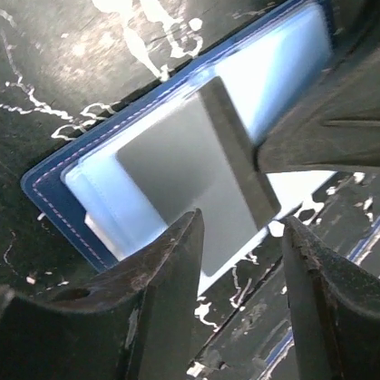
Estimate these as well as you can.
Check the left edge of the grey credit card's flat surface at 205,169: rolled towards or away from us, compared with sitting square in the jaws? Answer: towards
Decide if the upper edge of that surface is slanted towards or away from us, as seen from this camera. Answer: towards
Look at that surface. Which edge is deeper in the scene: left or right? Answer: right
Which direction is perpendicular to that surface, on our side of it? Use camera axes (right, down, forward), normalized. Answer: x=0.48, y=0.36, z=-0.80
